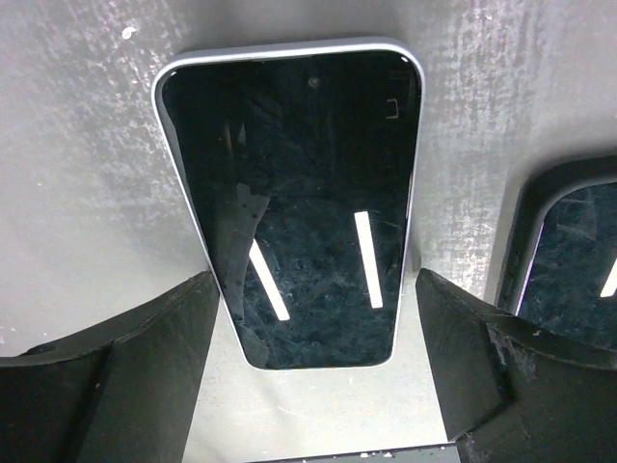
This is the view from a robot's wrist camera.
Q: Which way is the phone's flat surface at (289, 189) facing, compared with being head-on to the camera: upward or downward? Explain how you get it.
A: Normal (right, down, forward): [-0.02, 0.63, -0.78]
Result: down
